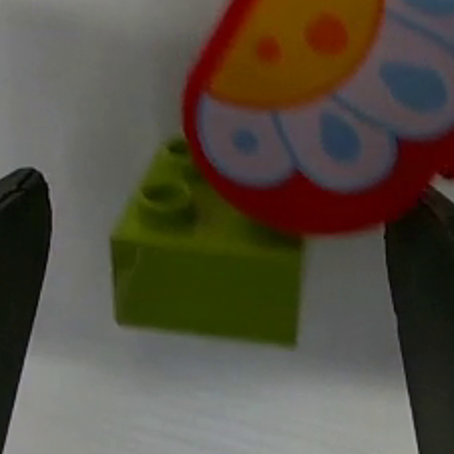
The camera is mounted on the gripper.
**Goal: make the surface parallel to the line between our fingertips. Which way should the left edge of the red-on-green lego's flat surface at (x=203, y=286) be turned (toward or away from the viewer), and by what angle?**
Turn it toward the viewer by 11°.

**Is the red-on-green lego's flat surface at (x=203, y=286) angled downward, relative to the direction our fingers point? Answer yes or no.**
No.

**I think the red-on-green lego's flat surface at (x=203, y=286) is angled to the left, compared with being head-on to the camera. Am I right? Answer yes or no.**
Yes.

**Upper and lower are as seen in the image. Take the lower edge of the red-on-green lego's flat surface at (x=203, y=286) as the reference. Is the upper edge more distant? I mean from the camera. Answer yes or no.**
No.

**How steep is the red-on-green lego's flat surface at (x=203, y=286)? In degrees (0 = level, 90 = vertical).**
4°.

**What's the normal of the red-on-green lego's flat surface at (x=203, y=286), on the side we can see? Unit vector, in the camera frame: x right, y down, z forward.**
[-0.21, 0.50, -0.84]

